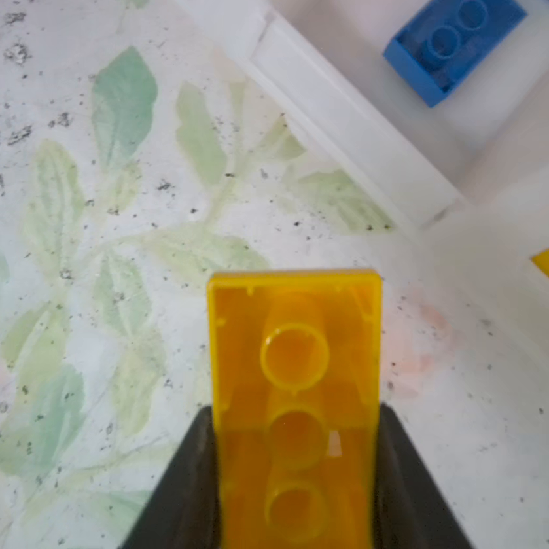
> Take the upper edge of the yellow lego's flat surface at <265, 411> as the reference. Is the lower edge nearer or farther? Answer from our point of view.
farther
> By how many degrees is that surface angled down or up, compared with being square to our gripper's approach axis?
up by 22°
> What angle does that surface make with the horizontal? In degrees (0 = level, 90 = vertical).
8°
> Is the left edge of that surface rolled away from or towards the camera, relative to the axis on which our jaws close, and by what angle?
towards the camera by 1°
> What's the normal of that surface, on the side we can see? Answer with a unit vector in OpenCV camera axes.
[-0.03, 0.28, -0.96]
